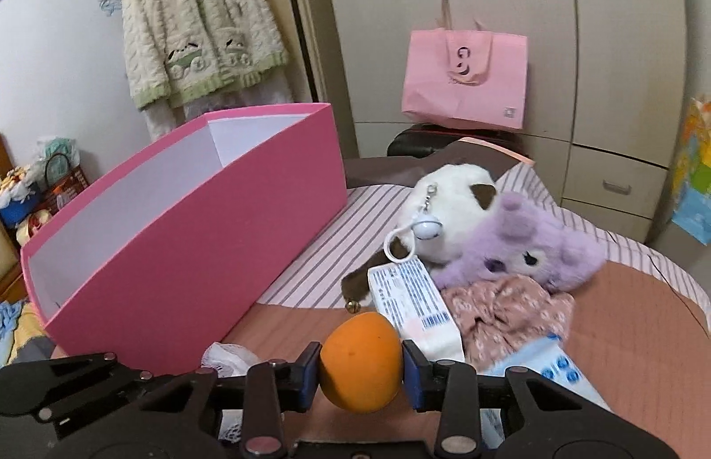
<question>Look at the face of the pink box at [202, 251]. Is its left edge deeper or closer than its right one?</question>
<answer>Closer</answer>
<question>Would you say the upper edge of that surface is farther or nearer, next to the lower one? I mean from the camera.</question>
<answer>Nearer</answer>
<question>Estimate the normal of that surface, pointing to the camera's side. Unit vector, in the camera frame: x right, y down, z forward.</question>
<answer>(0.86, 0.19, -0.47)</answer>
